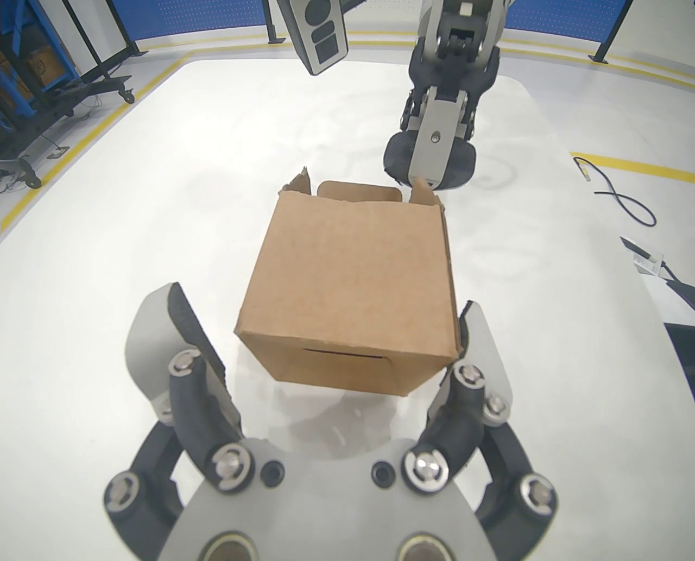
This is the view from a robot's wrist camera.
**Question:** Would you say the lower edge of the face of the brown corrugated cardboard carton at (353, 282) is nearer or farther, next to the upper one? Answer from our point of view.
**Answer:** Nearer

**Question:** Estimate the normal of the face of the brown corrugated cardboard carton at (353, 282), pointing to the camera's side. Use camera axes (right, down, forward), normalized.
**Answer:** [0.03, -0.55, -0.84]

